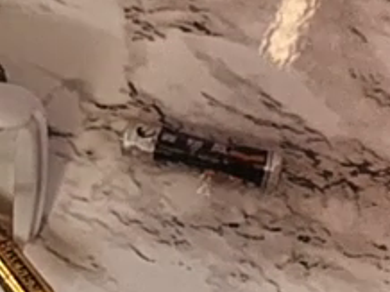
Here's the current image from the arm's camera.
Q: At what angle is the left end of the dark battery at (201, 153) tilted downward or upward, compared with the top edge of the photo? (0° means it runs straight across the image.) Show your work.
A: Ends: left (124, 135); right (279, 171)
Result: Up by 13°
